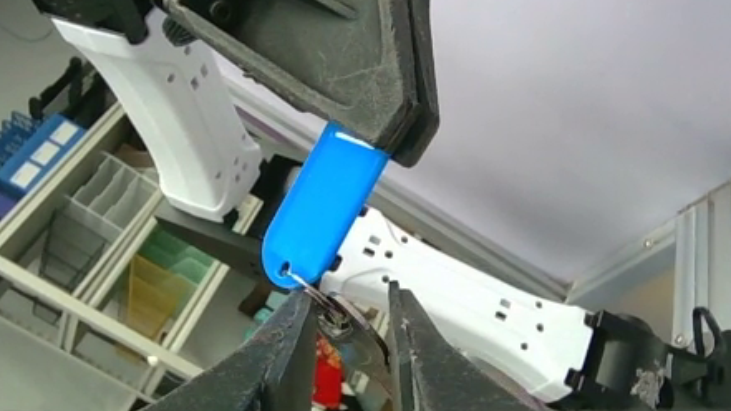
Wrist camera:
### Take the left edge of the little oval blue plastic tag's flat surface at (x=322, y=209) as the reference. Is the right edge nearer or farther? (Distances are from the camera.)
Nearer

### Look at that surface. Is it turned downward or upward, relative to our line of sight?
Up

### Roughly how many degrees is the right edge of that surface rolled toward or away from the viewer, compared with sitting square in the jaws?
28° toward

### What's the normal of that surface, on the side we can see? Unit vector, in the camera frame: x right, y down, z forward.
(-0.50, -0.37, -0.79)

